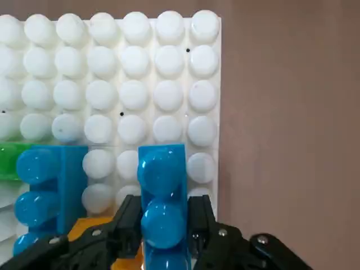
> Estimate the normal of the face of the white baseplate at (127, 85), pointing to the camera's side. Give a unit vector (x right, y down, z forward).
x=-0.09, y=-0.04, z=-0.99
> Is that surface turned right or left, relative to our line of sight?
left
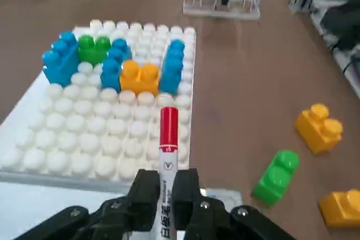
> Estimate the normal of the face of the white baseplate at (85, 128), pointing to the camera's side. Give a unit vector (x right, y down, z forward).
x=0.04, y=-0.61, z=-0.79
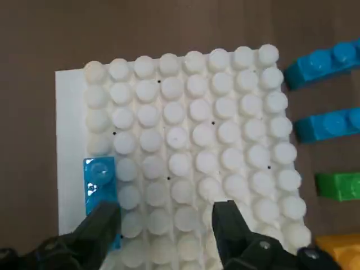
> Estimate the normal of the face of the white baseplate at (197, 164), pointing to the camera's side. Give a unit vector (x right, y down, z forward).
x=0.00, y=-0.14, z=-0.99
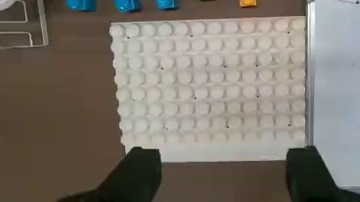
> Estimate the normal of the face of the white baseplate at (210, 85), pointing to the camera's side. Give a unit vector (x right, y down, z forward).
x=-0.24, y=0.28, z=-0.93
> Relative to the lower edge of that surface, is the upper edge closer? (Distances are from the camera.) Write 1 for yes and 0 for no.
1
